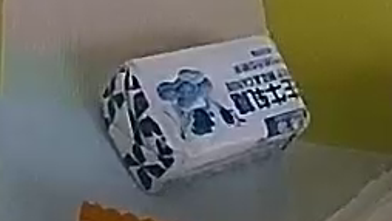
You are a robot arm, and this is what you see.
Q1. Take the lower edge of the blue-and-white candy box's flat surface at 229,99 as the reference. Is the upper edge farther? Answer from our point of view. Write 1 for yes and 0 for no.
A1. 1

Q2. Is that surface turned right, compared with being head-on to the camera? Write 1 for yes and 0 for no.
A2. 1

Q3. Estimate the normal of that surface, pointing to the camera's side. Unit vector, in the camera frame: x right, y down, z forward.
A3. (0.40, -0.47, -0.79)

